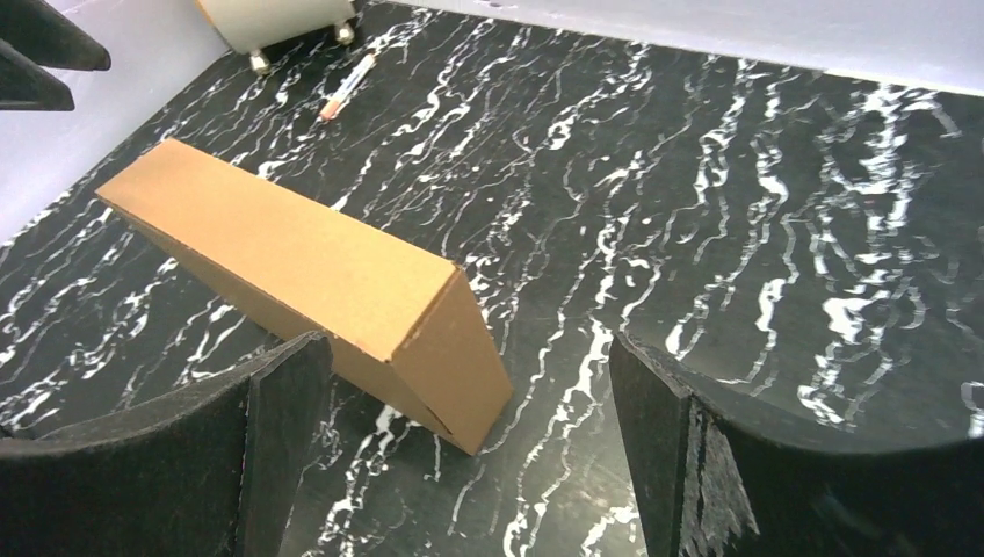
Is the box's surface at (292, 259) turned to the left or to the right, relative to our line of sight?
left
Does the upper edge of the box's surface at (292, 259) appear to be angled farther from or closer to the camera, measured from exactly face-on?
farther
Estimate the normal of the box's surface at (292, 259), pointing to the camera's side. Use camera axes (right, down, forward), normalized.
x=-0.15, y=-0.56, z=-0.82
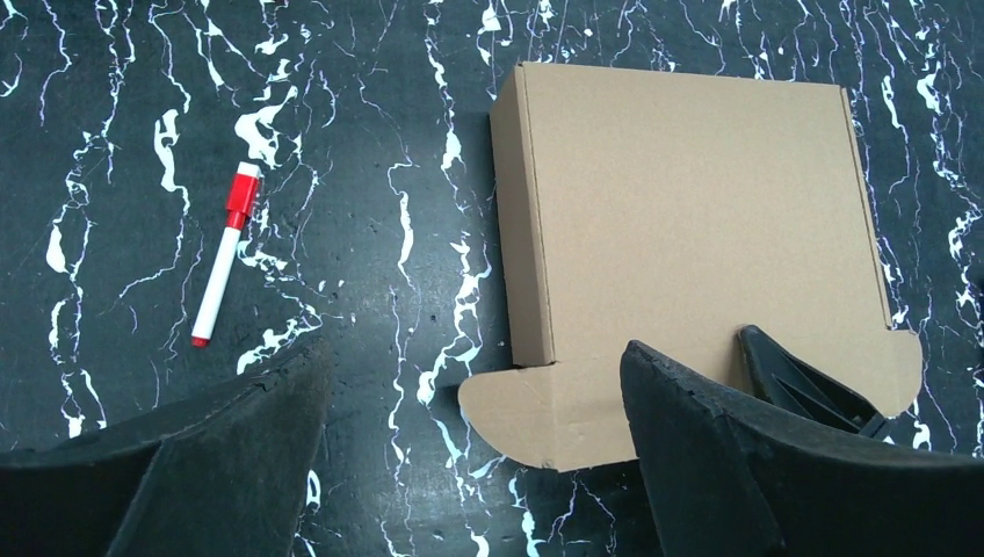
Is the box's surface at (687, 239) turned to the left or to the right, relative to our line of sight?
right
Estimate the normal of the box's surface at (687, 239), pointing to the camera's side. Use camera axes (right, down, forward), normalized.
x=0.26, y=-0.16, z=-0.95
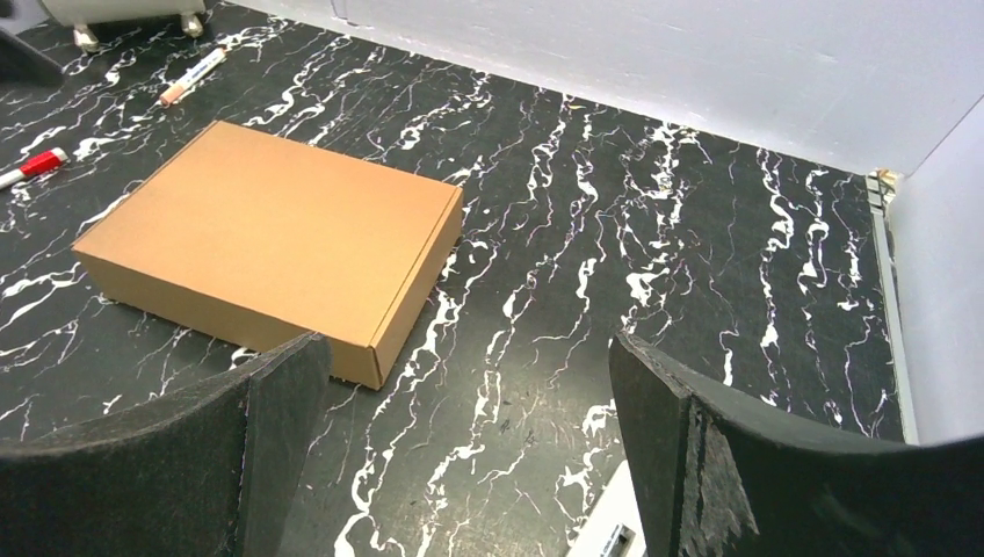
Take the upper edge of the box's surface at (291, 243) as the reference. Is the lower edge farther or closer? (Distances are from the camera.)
closer
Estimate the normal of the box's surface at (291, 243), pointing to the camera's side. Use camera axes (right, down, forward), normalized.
x=0.08, y=-0.61, z=-0.79
